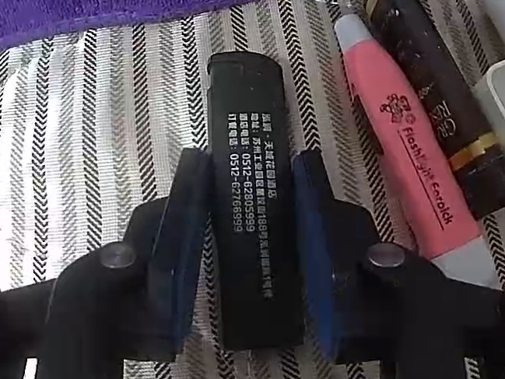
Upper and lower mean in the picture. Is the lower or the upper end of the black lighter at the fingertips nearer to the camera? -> the lower end
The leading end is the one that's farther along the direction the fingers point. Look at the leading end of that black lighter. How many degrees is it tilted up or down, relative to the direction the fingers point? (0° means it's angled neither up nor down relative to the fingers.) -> 43 deg up
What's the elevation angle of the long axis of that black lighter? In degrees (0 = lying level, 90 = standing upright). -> 2 deg
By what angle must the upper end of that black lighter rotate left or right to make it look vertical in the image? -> turn it 3 deg right
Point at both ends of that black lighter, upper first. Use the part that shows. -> [246, 50] and [263, 350]
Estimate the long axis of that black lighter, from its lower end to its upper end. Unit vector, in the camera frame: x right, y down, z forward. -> [-0.05, -0.97, 0.25]
